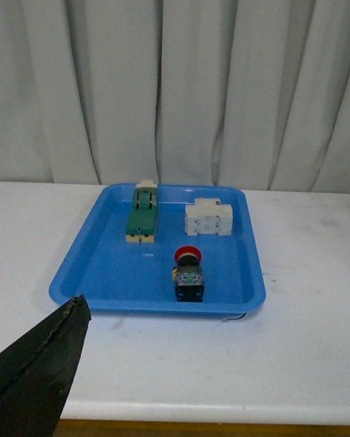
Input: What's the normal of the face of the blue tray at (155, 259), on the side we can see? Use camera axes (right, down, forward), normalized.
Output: (0.01, -0.86, -0.51)
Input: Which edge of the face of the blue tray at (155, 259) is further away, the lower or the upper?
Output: upper
